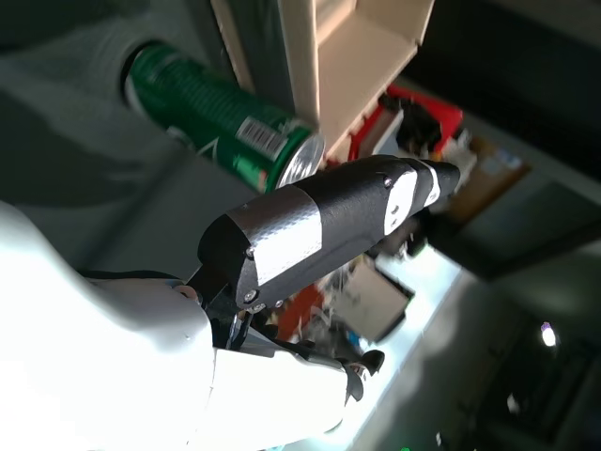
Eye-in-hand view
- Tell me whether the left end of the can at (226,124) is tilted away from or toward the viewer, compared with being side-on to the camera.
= Away.
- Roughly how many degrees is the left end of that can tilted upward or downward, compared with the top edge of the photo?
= Up by 32 degrees.
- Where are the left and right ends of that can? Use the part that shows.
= (127,63) and (312,176)
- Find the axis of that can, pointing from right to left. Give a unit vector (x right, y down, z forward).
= (-0.82, -0.54, 0.22)
